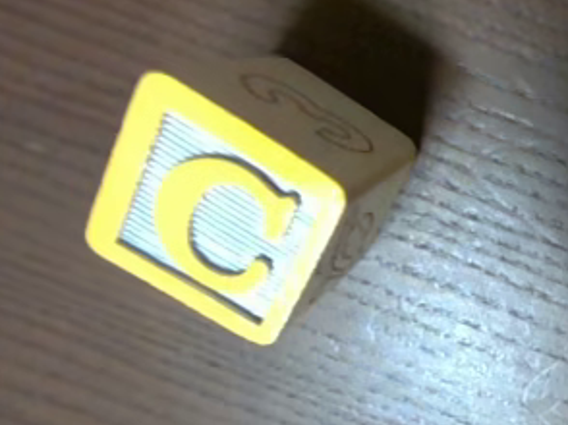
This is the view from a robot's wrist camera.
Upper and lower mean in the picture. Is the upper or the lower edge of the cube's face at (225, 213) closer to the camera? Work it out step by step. Normal (right, down, forward): x=-0.46, y=0.28, z=-0.84
Result: The upper edge
